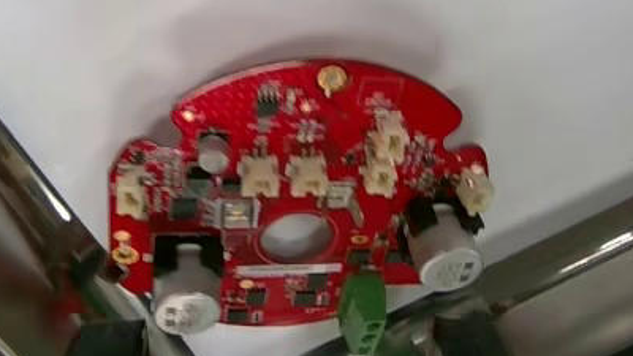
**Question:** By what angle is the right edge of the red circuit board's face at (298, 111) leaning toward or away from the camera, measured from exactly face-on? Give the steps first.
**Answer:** Normal (right, down, forward): (0.18, 0.68, -0.71)
Result: 12 degrees away.

